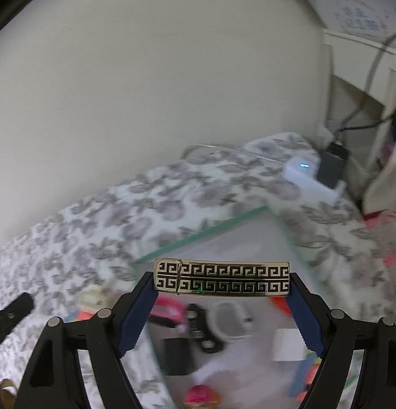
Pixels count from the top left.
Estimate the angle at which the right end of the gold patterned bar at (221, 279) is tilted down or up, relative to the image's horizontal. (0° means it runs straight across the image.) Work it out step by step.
Ends: right (289, 279); left (153, 274)
Result: Down by 2°.

